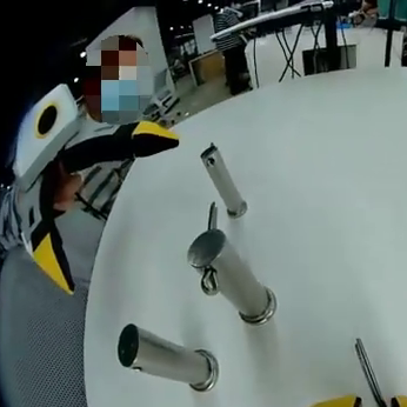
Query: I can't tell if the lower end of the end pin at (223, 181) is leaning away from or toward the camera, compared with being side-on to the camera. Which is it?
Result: Away from the camera.
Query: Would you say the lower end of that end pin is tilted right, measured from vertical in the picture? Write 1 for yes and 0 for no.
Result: 1
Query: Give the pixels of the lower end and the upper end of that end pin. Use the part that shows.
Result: (241, 215) and (206, 146)
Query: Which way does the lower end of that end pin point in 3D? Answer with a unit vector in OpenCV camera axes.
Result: x=0.48, y=0.68, z=0.55
